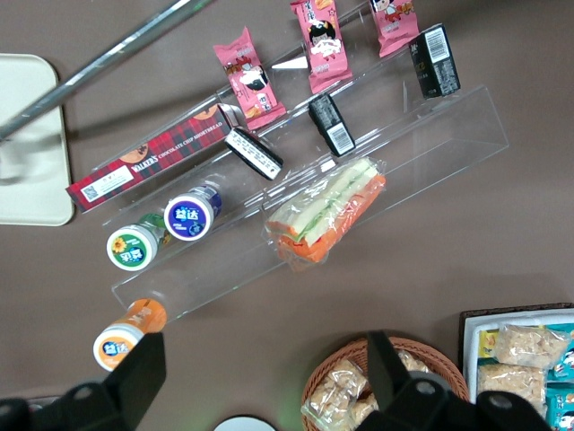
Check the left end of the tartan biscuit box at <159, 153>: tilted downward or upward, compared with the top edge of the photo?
Downward
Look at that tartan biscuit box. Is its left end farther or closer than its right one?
Farther
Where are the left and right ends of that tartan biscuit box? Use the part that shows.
<73, 201> and <236, 111>
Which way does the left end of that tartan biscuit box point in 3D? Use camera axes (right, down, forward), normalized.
[-0.89, 0.44, 0.12]
